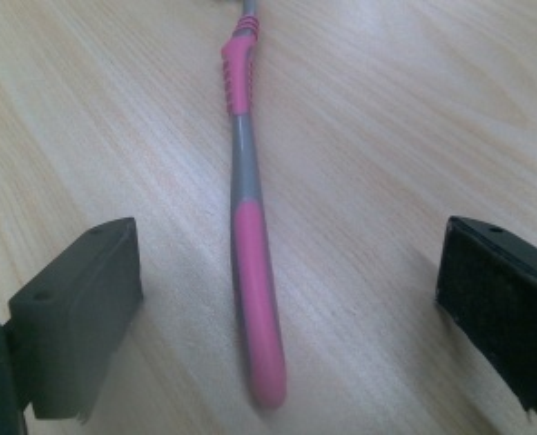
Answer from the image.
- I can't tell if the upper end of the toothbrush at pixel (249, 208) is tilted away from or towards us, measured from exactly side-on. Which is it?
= Away.
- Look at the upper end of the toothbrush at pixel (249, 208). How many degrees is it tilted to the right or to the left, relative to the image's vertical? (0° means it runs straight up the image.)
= 5 deg left.
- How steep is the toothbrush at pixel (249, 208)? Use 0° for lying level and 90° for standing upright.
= 1 deg.
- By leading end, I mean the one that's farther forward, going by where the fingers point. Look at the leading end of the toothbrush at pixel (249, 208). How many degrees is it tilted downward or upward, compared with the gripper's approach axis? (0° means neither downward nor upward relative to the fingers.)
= 42 deg up.
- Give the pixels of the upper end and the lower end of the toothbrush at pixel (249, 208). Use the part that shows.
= (229, 2) and (268, 409)
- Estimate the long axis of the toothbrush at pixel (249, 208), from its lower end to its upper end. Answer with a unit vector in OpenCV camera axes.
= [-0.10, -0.86, 0.50]
